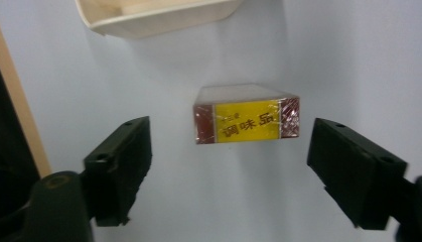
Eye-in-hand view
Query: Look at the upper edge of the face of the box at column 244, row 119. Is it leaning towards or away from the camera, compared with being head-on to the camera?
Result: towards
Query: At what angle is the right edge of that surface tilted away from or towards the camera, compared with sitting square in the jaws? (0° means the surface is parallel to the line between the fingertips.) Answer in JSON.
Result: {"direction": "towards", "degrees": 1}
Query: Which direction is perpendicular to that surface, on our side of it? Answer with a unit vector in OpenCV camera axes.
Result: [0.00, 0.23, -0.97]
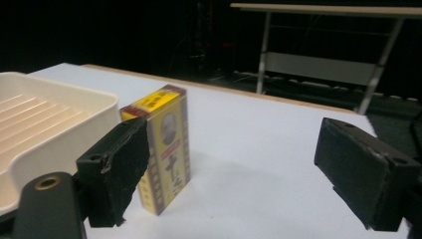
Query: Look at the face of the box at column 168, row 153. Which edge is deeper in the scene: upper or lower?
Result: lower
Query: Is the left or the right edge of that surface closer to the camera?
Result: left
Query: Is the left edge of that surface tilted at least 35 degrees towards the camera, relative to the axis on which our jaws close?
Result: yes
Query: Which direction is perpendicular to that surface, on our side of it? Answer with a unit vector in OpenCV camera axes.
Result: [0.84, 0.31, -0.44]
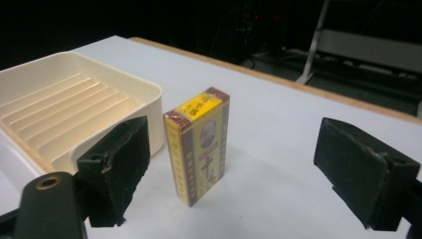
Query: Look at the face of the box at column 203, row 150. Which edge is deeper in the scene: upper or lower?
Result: lower
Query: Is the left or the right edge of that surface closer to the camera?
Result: left
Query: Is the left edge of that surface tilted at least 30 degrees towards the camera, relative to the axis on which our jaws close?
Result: yes
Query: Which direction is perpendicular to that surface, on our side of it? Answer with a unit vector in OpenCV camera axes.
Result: [0.71, 0.46, -0.53]
